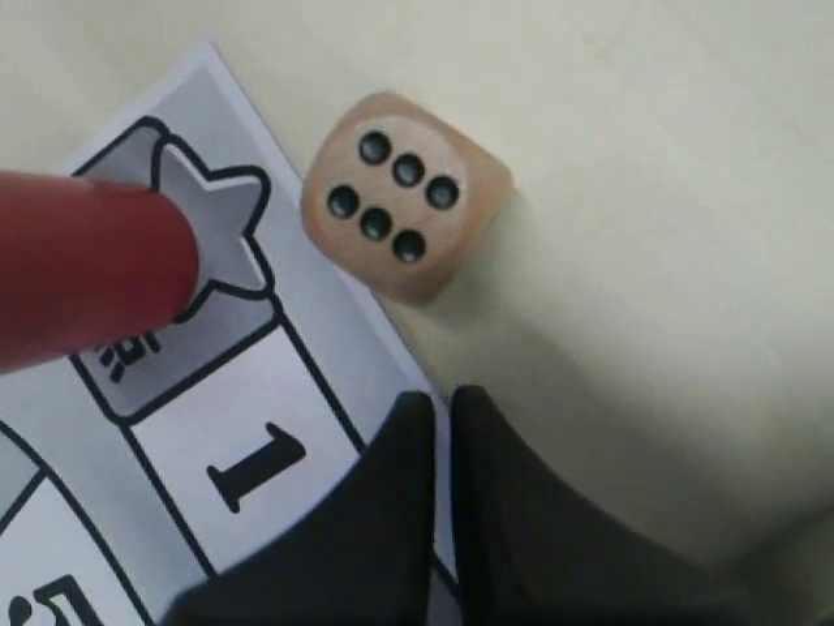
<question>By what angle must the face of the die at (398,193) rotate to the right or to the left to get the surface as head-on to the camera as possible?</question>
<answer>Turn it 12° right</answer>
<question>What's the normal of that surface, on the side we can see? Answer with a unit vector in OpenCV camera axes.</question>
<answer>x=-0.18, y=0.12, z=-0.98</answer>
